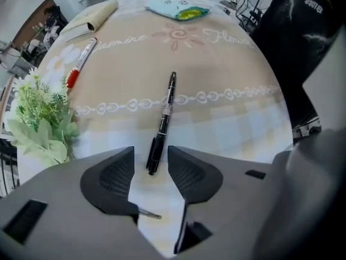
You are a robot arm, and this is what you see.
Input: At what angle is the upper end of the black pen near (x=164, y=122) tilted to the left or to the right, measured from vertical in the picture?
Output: Right by 14°
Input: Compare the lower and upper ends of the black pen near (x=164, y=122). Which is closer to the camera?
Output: Lower
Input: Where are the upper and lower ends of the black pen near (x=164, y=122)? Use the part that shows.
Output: (x=175, y=71) and (x=149, y=175)
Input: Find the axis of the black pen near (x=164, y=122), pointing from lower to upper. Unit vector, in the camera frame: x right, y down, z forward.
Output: [0.22, -0.97, 0.08]
